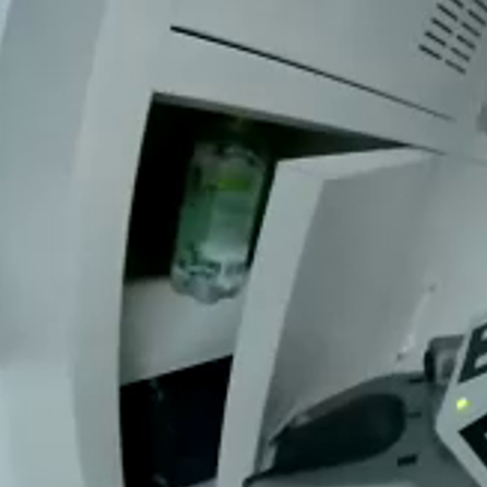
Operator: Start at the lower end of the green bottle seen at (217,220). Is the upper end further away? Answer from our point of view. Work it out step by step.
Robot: Ends: upper (237,138); lower (201,303)
Axis, lower to upper (right, down, forward): [0.21, -0.92, -0.32]
Result: Nope
